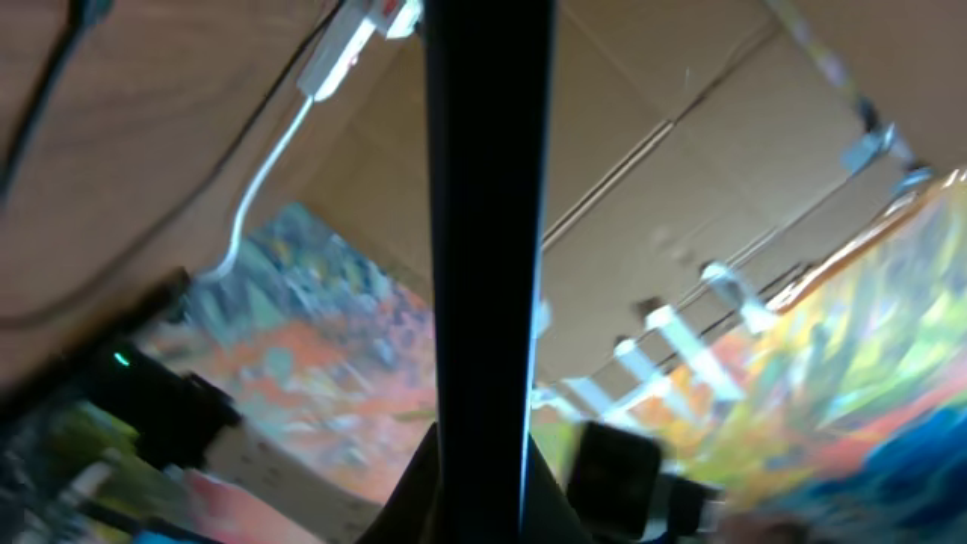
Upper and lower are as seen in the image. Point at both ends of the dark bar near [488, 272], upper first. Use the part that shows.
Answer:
[489, 0] and [487, 543]
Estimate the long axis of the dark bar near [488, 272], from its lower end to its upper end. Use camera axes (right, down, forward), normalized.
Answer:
(0.00, -0.92, -0.40)
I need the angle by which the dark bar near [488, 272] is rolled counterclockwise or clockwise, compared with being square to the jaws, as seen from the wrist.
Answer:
counterclockwise by 1 degree
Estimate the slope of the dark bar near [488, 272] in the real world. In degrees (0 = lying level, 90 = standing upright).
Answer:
41 degrees
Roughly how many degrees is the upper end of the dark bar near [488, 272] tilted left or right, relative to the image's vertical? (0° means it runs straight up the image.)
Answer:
0 degrees
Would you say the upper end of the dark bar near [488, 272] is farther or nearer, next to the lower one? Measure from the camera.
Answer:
nearer
